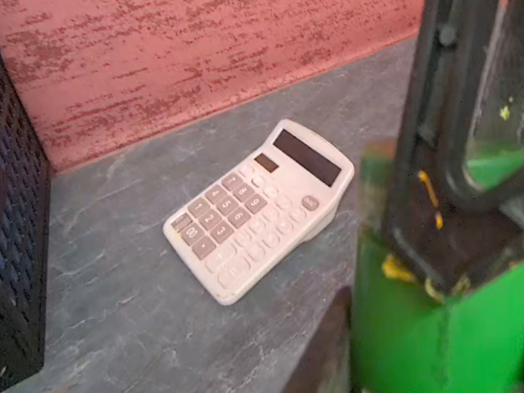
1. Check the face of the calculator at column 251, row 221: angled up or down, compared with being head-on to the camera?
Up.
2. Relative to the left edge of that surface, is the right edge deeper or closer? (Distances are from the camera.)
Closer.
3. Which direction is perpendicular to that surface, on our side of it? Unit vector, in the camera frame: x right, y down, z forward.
[-0.33, -0.64, -0.69]
